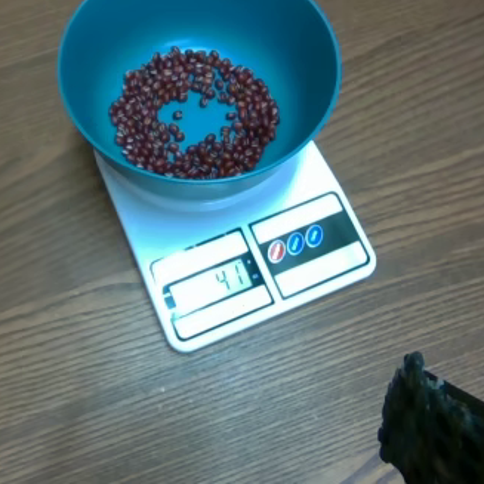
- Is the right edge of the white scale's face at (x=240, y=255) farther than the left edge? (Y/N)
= Y
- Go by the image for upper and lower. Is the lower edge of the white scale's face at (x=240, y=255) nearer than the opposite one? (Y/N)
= Y
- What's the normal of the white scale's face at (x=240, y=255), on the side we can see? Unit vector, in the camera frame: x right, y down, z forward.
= (0.16, -0.23, -0.96)
